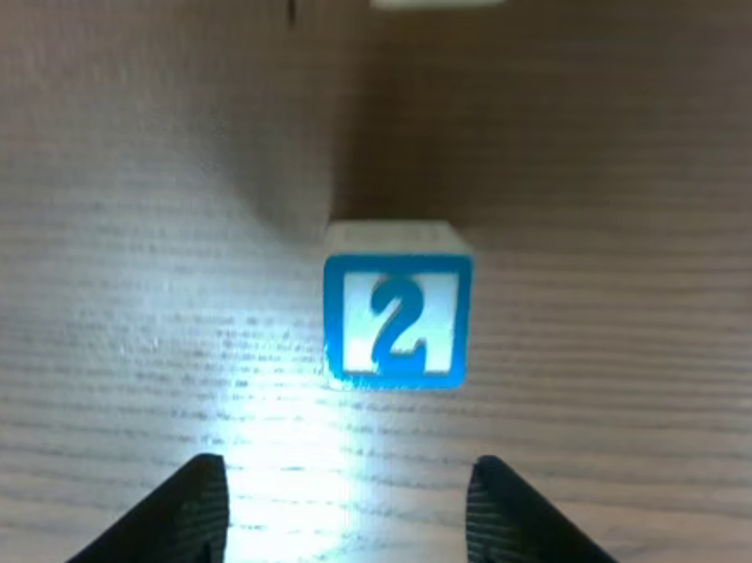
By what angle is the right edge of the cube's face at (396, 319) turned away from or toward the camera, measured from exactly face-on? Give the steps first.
Normal (right, down, forward): x=0.06, y=0.31, z=-0.95
Result: Away from the camera by 6 degrees

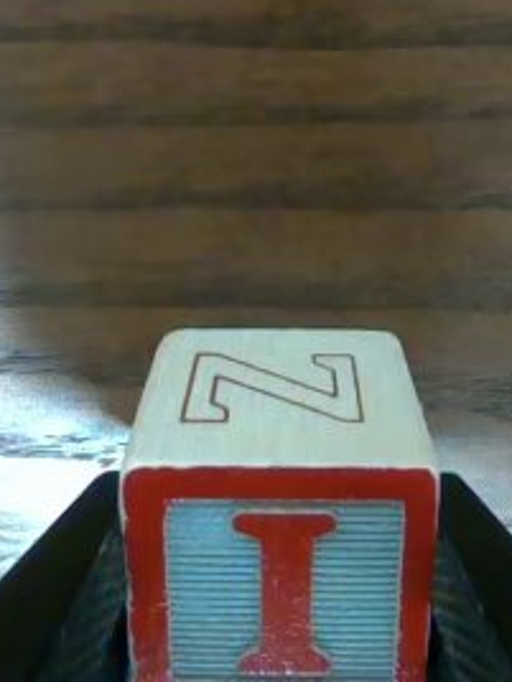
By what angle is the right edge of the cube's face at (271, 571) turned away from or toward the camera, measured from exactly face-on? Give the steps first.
Normal (right, down, forward): x=-0.02, y=0.32, z=-0.95
Result: 0 degrees

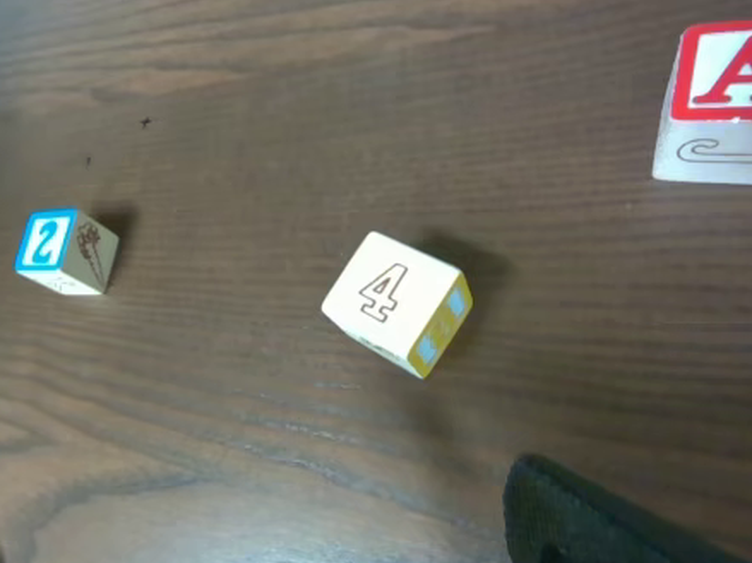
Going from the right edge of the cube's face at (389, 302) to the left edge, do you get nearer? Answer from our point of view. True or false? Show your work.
Normal (right, down, forward): x=-0.23, y=-0.31, z=-0.92
Result: False

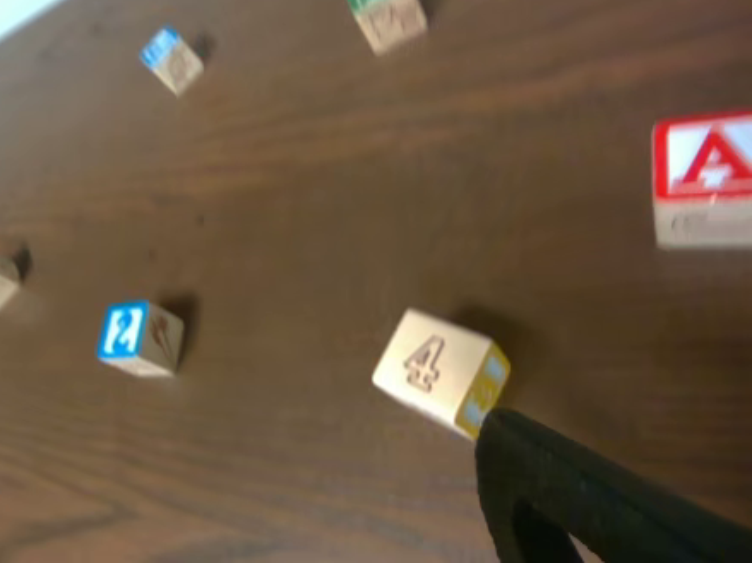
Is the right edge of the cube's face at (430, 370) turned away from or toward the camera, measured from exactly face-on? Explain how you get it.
Normal (right, down, forward): x=-0.34, y=-0.36, z=-0.87
Result: Toward the camera

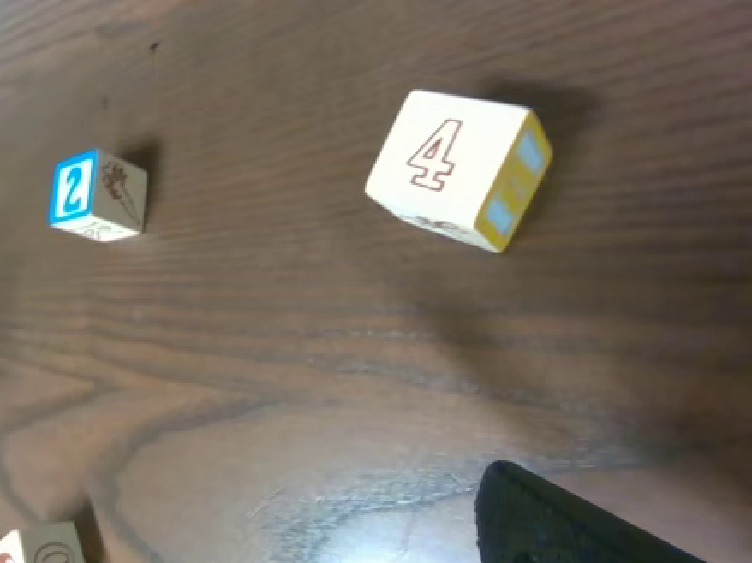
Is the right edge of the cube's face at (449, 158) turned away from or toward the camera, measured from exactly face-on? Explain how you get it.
Normal (right, down, forward): x=-0.37, y=-0.16, z=-0.92
Result: Toward the camera

